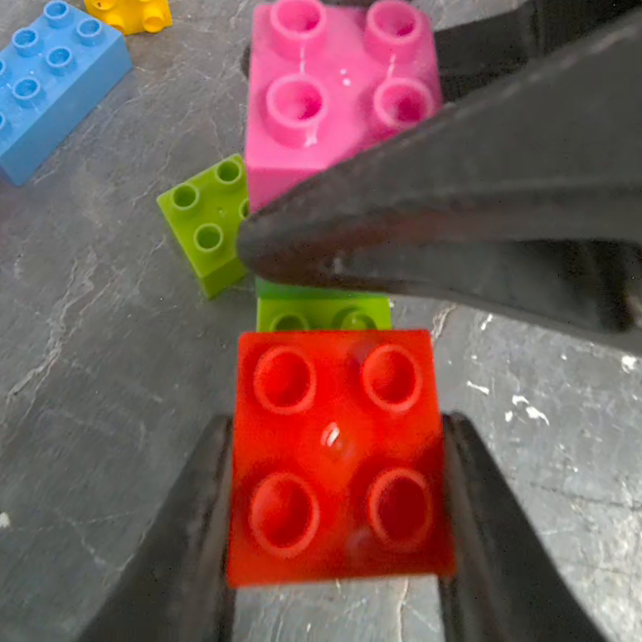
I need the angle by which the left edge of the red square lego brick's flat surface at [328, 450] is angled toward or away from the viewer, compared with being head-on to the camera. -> Toward by 3°.
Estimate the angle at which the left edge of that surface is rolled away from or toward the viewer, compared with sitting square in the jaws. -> Toward by 4°.
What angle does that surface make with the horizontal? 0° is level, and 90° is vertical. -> 5°.
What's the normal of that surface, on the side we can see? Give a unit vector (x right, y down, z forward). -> [0.04, -0.19, -0.98]
